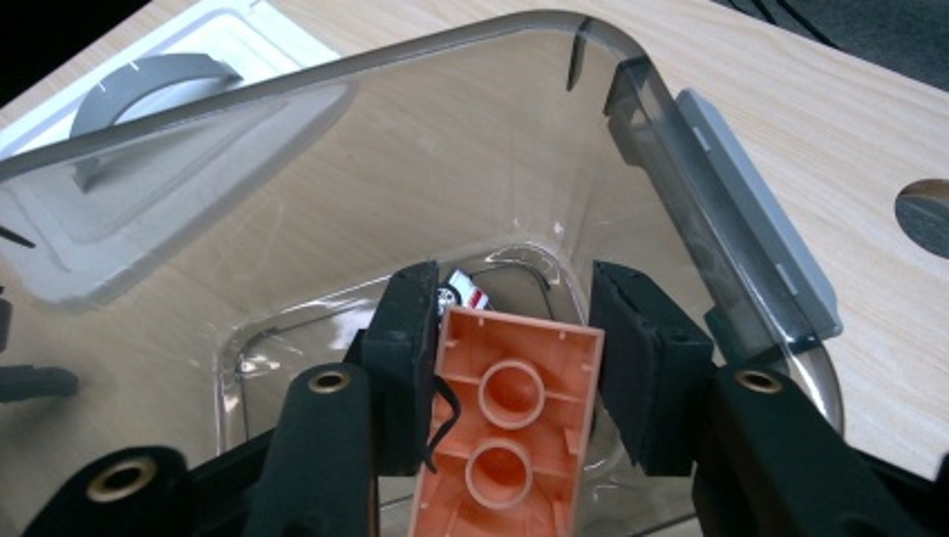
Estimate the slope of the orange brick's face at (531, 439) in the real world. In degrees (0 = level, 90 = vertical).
14°

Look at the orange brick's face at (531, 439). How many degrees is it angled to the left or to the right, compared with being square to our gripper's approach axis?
To the left by 6°

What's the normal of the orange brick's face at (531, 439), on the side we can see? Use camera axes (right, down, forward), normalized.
(-0.09, -0.17, -0.98)

